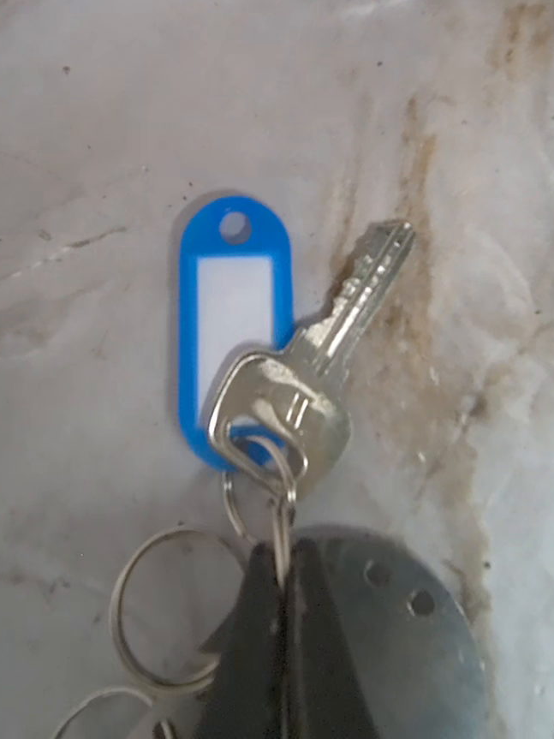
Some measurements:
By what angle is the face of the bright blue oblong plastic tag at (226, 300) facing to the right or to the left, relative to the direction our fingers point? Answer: 6 degrees to the left.
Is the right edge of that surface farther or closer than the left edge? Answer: Closer.
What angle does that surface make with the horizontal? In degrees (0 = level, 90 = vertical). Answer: 4 degrees.
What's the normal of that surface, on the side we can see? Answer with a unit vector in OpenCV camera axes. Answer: [-0.07, 0.01, -1.00]
